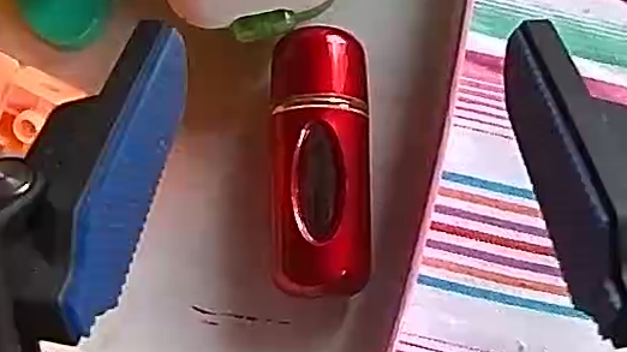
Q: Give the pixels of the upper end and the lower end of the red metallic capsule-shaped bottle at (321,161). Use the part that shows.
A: (321,25) and (323,295)
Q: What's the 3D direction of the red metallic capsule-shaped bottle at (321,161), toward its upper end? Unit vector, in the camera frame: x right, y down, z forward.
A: [0.00, -0.98, 0.22]
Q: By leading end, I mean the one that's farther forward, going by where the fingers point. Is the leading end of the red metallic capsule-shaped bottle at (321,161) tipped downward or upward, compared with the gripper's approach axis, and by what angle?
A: 36 deg upward
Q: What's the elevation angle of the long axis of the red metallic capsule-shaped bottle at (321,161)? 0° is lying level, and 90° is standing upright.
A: 1 deg
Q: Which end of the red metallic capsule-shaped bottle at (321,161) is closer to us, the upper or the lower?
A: the lower end
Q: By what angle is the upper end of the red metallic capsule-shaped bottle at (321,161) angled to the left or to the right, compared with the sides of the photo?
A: 0 deg
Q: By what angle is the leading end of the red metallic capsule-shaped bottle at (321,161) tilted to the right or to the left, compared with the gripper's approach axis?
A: 1 deg to the left
